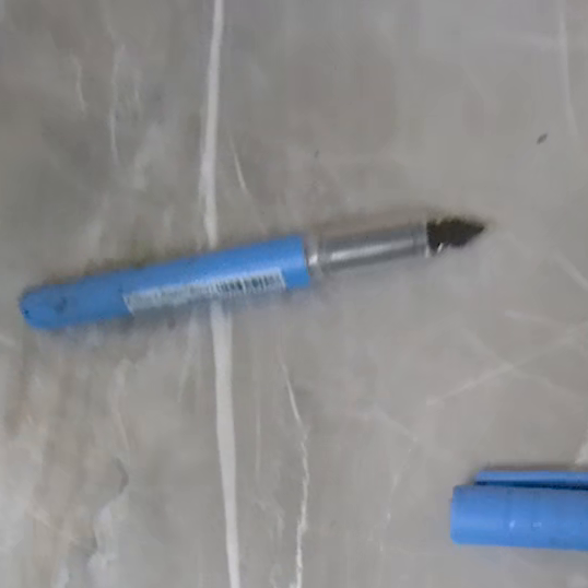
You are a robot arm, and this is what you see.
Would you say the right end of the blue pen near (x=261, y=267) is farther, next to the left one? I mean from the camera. no
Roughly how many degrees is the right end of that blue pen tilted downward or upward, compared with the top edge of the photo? up by 10°
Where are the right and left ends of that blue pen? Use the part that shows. (x=482, y=227) and (x=21, y=311)
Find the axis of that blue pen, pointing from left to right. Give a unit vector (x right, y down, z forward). [0.95, -0.18, -0.25]
